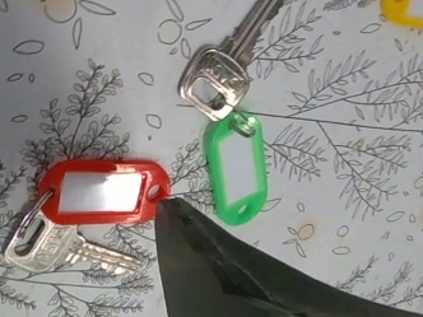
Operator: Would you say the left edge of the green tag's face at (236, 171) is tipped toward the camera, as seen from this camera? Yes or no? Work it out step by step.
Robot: Normal (right, down, forward): x=0.56, y=0.42, z=-0.71
Result: yes
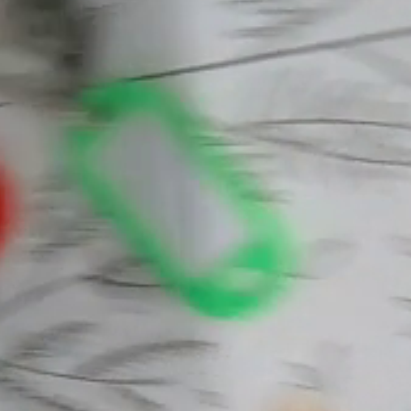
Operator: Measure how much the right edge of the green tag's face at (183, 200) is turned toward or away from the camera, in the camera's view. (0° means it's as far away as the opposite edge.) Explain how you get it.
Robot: Normal (right, down, forward): x=-0.03, y=0.23, z=-0.97
Result: toward by 3 deg
